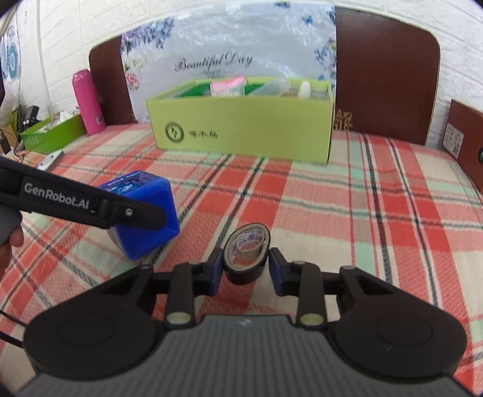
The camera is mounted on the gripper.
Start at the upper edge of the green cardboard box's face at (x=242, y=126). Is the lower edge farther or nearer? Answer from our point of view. Farther
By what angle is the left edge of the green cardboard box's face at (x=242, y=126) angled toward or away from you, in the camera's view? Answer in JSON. {"direction": "away", "degrees": 20}
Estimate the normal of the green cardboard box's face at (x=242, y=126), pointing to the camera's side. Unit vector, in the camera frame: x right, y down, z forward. (-0.32, 0.64, -0.70)
